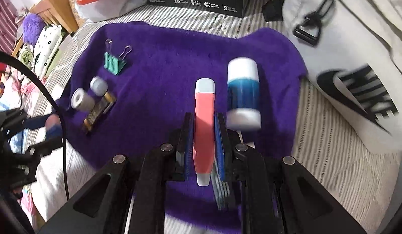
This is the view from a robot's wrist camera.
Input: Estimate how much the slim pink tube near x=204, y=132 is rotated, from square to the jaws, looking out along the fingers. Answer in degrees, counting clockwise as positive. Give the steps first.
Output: Ends: upper x=206, y=78; lower x=202, y=186
Axis, lower to upper (right, down, forward): x=0.04, y=-0.99, z=0.16
Fingers: x=0.02, y=-0.49, z=0.87
Result: 3
